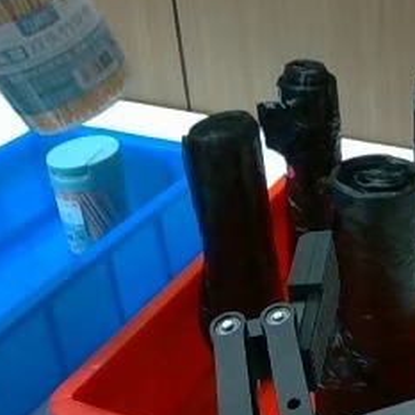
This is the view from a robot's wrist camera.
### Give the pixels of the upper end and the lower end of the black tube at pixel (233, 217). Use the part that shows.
(220, 113) and (246, 328)

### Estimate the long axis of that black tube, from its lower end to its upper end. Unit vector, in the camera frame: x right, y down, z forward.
(-0.14, -0.87, -0.48)

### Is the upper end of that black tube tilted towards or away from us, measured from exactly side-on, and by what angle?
Towards us by 30°

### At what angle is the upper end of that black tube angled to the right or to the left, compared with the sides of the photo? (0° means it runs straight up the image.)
To the left by 7°

